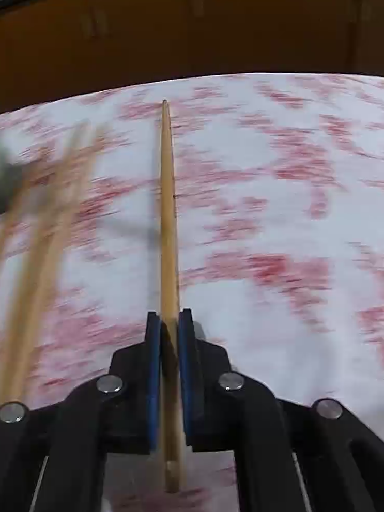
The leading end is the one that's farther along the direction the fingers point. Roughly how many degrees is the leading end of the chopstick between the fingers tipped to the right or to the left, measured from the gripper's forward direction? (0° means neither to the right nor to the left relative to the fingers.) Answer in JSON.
{"direction": "left", "degrees": 1}
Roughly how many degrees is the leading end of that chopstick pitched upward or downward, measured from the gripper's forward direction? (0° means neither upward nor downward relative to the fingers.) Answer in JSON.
{"direction": "up", "degrees": 35}
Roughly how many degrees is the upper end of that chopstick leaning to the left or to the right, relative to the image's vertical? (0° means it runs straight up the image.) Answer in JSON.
{"direction": "left", "degrees": 1}
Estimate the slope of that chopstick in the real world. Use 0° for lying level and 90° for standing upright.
1°
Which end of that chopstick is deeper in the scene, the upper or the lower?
the upper end
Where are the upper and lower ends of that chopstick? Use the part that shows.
(165,100) and (174,492)
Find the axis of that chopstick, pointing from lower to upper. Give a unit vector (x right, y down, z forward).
(-0.06, -0.79, 0.61)
